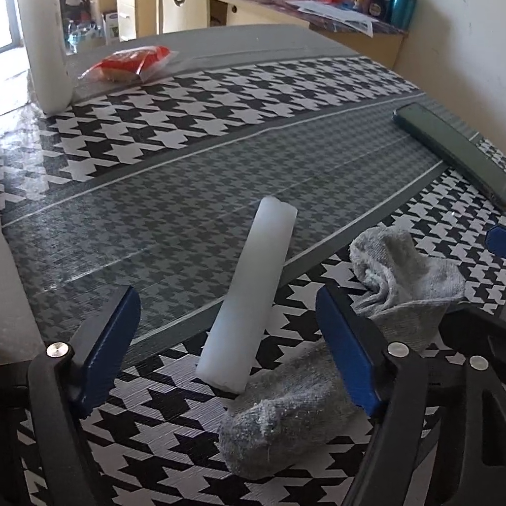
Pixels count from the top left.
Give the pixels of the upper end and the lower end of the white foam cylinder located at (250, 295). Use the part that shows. (279, 198) and (218, 389)
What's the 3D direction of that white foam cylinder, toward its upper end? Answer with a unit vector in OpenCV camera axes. x=0.26, y=-0.80, z=0.55
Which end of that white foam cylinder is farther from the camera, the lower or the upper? Upper.
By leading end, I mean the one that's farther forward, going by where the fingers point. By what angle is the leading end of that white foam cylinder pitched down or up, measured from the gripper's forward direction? 33 degrees up.
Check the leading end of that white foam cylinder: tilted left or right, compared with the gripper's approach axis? Right.
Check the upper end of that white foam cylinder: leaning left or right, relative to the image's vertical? Right.
